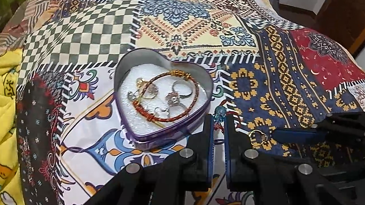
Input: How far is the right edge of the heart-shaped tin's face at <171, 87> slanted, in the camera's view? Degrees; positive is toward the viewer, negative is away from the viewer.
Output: -5
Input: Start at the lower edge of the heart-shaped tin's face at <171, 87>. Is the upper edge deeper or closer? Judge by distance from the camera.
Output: Deeper
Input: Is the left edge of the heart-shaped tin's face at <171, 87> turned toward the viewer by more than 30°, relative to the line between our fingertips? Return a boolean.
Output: False
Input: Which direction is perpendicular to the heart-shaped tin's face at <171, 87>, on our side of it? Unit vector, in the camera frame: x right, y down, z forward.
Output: (0.10, -0.57, -0.81)
